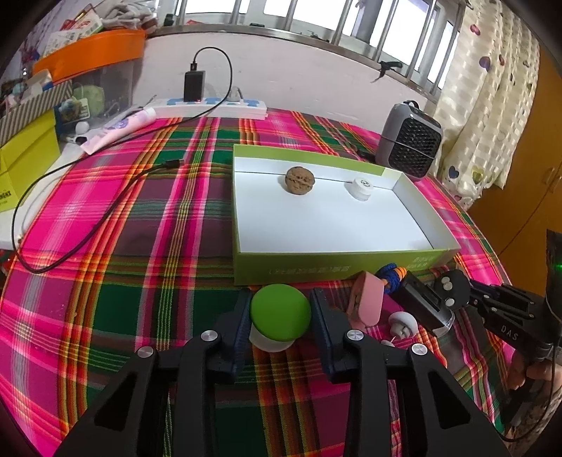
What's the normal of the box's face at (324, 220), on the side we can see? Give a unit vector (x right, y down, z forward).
[0.21, -0.68, -0.71]

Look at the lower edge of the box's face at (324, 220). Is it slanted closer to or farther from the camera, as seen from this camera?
Closer to the camera

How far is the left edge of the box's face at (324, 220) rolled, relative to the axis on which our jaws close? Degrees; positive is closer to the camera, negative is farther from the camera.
11

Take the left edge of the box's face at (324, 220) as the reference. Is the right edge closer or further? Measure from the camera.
Further

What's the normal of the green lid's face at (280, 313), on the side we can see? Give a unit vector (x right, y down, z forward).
[0.21, -0.64, -0.74]

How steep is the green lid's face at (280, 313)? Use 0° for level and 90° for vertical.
4 degrees

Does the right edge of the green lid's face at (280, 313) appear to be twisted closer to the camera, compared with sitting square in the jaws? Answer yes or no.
No

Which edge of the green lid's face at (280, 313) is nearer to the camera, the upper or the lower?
The lower edge

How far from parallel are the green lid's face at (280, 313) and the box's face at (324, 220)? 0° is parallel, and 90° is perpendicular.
3 degrees

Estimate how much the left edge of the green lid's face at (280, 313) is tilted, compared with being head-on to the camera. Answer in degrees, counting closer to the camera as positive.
13

